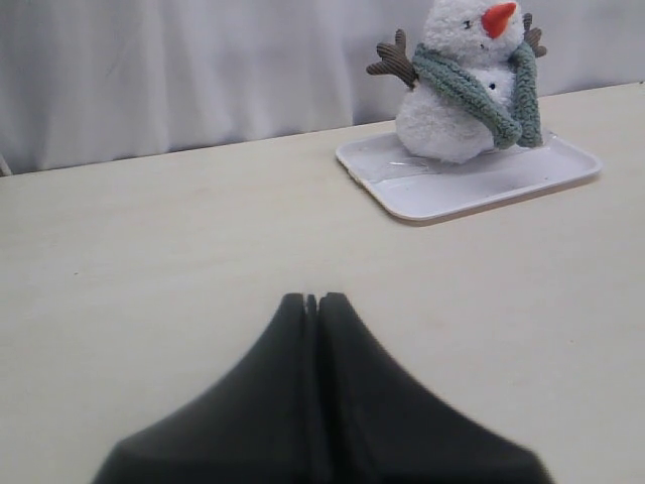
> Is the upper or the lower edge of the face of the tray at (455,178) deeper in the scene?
the upper edge
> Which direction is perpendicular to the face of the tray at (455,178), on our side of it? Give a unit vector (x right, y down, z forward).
x=-0.05, y=-0.81, z=-0.58
